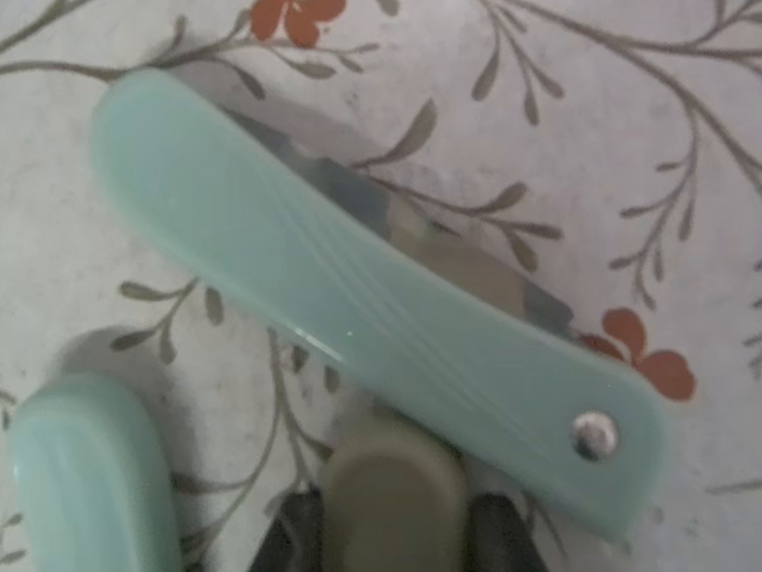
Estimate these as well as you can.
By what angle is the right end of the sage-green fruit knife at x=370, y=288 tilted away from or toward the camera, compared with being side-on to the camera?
toward by 4 degrees

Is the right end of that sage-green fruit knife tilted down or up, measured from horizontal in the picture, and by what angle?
down by 34 degrees

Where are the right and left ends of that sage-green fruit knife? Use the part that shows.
x=657, y=481 and x=99, y=105

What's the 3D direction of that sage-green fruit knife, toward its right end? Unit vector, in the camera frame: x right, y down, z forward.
[0.85, 0.53, -0.05]

